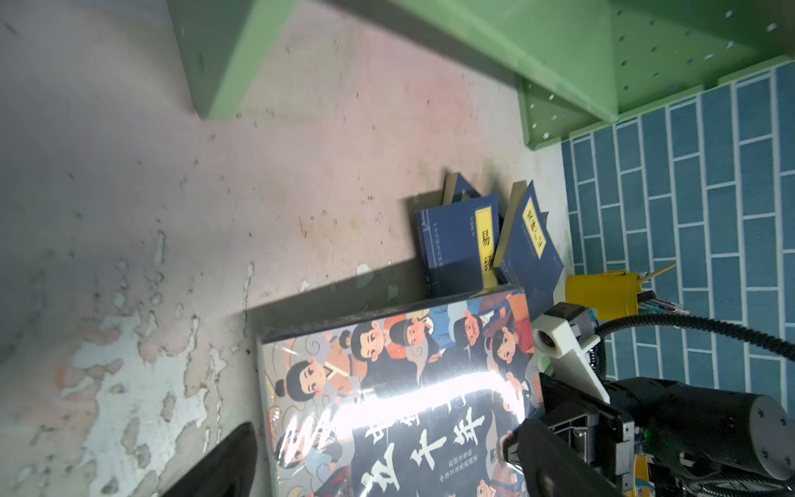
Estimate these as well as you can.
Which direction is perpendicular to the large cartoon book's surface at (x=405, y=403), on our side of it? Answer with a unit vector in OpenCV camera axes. [0.50, -0.13, -0.85]
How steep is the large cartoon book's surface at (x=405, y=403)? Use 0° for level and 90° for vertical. 14 degrees
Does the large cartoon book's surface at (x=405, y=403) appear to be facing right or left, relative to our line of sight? right
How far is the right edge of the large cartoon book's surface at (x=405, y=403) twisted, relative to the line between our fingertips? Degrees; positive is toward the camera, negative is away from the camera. -27
